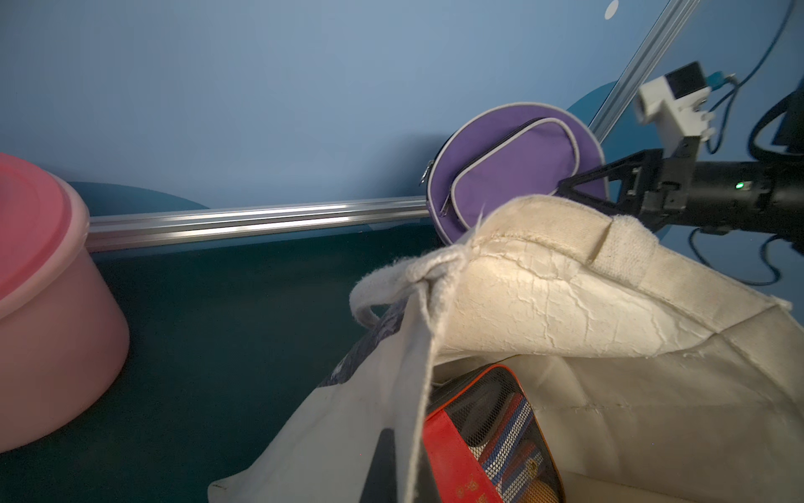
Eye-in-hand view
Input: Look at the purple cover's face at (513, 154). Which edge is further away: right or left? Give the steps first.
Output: Normal (right, down, forward): x=0.08, y=0.25, z=-0.96
Result: the right edge
